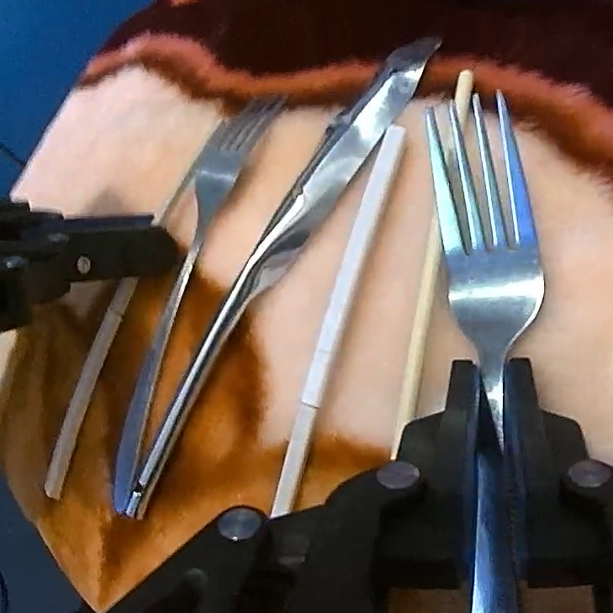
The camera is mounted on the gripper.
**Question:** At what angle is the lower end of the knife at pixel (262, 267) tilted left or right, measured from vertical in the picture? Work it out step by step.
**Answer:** Ends: lower (125, 516); upper (434, 36)
Result: Left by 33°.

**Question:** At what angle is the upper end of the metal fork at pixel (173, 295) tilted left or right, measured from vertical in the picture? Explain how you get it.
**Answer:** Ends: upper (262, 87); lower (120, 512)
Result: Right by 19°.

